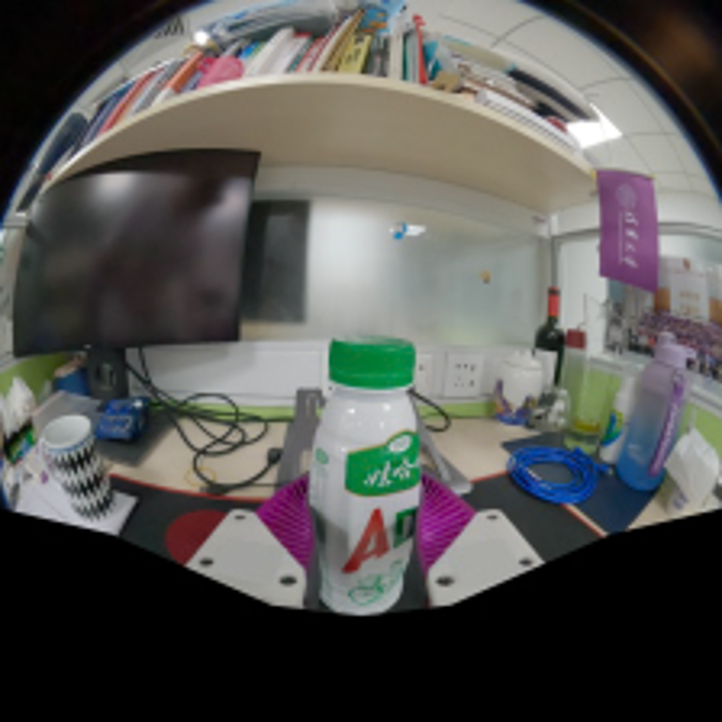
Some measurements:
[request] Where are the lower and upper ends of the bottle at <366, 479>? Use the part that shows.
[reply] <361, 614> and <369, 336>
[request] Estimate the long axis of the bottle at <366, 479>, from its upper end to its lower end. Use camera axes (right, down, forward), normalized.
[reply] (-0.02, 1.00, 0.02)
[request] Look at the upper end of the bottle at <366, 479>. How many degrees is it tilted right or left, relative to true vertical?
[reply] 2° left
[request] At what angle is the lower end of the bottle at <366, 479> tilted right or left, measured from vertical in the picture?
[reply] 2° left
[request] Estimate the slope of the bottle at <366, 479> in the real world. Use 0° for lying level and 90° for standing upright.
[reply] 80°
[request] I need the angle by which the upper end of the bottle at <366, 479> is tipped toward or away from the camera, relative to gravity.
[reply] 10° away from the camera
